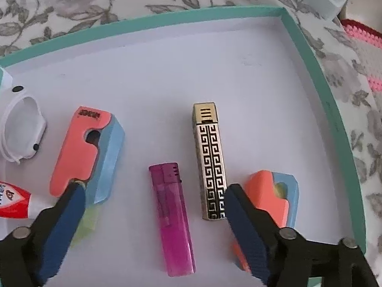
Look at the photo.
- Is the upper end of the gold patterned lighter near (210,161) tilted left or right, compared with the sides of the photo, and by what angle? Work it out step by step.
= Ends: upper (203,102); lower (215,219)
Result: left by 6 deg
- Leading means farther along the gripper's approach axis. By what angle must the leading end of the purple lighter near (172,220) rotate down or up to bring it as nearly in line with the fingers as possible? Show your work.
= Ends: upper (163,163); lower (180,276)
Axis, lower to upper (right, down, forward): (-0.18, -0.96, 0.23)
Fingers: (-0.16, -0.34, 0.93)
Result: turn it down by 55 deg
